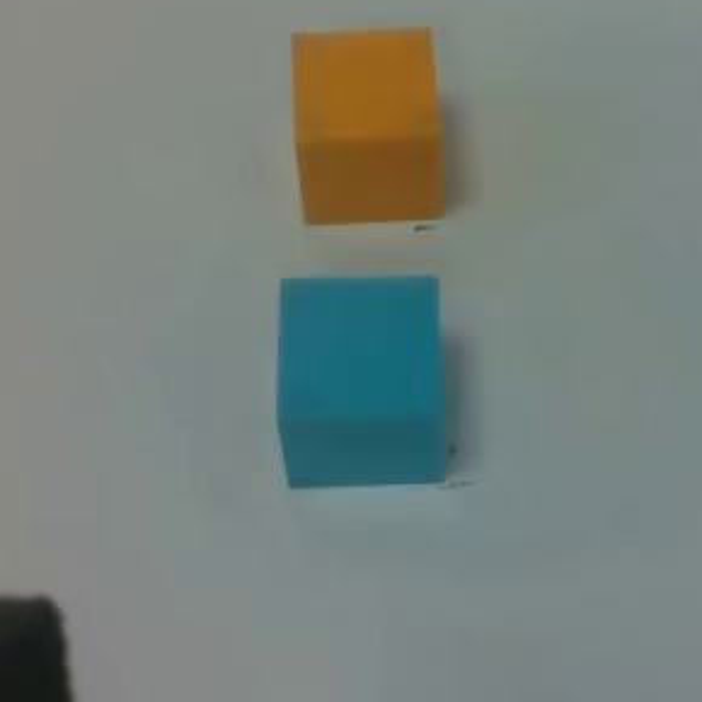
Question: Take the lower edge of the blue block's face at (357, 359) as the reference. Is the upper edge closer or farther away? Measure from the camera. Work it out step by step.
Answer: Normal (right, down, forward): [-0.04, -0.46, -0.89]
Result: Farther away

